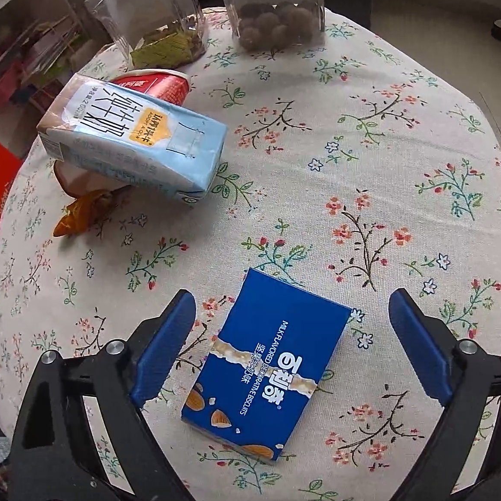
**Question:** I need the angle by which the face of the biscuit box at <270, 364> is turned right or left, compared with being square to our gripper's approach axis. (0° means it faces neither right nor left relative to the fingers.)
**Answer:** Left by 2 deg

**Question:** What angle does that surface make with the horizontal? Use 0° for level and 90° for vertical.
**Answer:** 5 deg

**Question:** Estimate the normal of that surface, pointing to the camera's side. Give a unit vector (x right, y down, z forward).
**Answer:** [-0.18, -0.27, -0.94]

